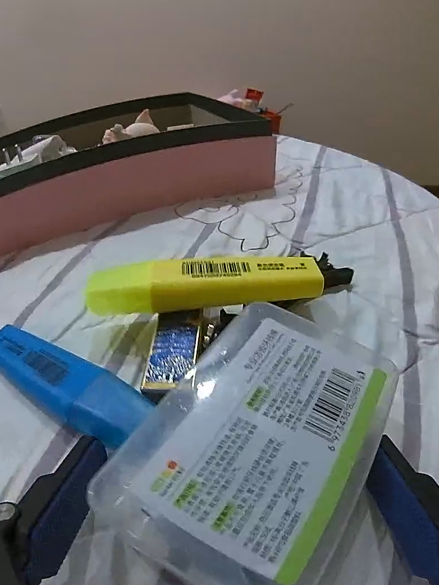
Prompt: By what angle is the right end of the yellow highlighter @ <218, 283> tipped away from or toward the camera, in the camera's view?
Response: away from the camera by 7°

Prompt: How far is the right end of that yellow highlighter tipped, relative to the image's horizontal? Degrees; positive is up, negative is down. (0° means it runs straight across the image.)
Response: 4

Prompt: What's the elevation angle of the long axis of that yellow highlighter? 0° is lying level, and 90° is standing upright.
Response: 3°

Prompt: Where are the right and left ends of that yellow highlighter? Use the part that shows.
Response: <353, 276> and <84, 295>

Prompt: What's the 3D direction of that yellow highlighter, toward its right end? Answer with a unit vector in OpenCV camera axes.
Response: [0.99, -0.07, 0.11]

